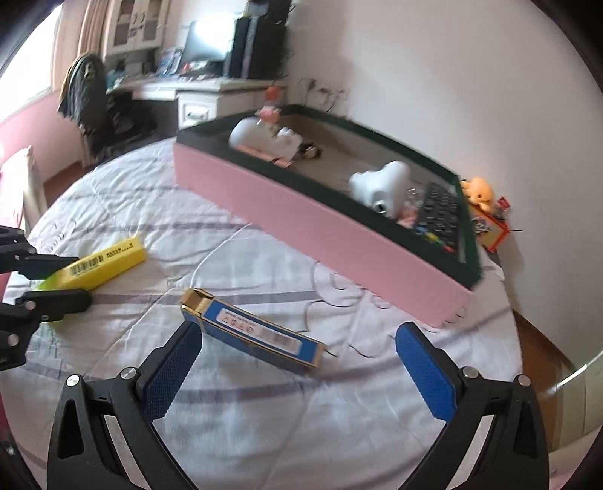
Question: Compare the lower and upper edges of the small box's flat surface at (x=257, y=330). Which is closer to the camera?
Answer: The lower edge

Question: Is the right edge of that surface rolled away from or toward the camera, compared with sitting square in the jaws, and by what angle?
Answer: Away from the camera by 10 degrees

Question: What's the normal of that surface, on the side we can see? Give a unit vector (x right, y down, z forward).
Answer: x=0.19, y=-0.70, z=-0.69

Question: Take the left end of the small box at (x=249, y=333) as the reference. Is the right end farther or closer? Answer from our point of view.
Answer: Closer

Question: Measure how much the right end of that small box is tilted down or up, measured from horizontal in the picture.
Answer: Down by 26 degrees

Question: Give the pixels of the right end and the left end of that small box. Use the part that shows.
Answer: (x=319, y=363) and (x=182, y=297)

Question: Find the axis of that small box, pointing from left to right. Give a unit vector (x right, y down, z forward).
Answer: x=0.92, y=0.38, z=-0.10

